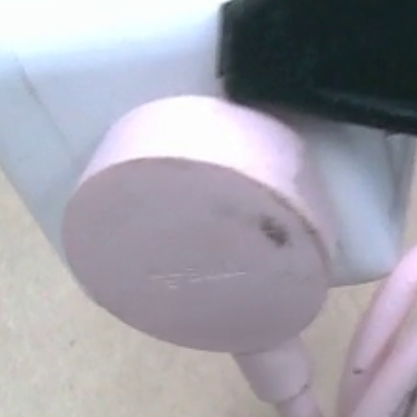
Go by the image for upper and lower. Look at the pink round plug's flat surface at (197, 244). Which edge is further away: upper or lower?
lower
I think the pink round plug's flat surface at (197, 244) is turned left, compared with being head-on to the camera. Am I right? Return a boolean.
true
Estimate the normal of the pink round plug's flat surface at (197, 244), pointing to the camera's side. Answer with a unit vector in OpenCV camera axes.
[-0.29, 0.58, -0.76]
